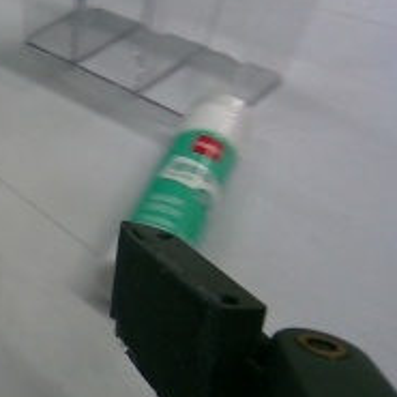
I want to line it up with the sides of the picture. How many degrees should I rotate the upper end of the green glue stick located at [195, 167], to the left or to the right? turn it to the left by 25°
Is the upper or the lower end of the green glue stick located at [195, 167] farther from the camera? the upper end
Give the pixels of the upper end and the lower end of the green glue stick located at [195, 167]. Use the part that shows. [229, 96] and [164, 233]
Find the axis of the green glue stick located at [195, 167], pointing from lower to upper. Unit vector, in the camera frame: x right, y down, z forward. x=0.25, y=-0.65, z=0.72
